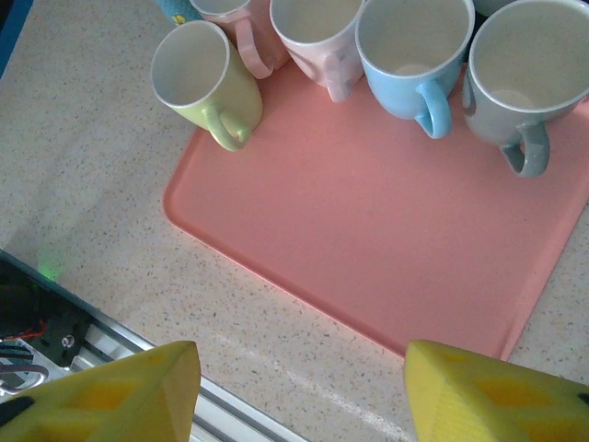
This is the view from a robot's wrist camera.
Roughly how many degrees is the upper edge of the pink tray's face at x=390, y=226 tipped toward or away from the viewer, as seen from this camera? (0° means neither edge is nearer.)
Away from the viewer by 8 deg
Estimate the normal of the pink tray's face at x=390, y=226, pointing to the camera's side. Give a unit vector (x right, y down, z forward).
(-0.31, -0.15, -0.94)
